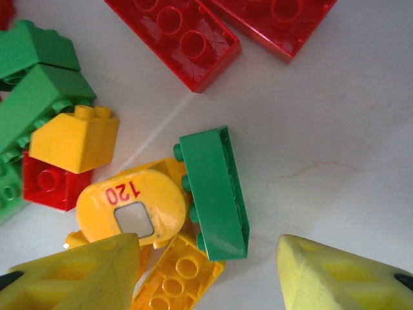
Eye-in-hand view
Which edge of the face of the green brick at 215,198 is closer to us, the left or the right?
Right.

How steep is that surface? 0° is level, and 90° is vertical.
1 degree.

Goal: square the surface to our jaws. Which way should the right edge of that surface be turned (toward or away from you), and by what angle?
Turn it away from me by 11 degrees.

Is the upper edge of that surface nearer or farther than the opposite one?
Nearer.

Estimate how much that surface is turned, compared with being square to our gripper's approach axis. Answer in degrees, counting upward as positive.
17

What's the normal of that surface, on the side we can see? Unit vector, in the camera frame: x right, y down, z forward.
[-0.19, 0.17, -0.97]

